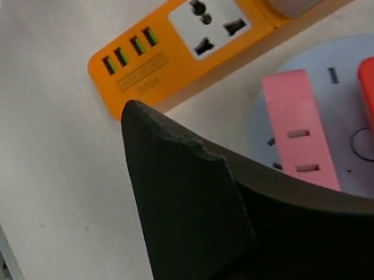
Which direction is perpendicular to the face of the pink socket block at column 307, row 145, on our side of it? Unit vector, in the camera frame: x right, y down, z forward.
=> x=-0.28, y=-0.03, z=-0.96
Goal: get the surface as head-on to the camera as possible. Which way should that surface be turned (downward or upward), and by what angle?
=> turn it downward by 1 degree
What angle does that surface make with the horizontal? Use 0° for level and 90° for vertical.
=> 3 degrees
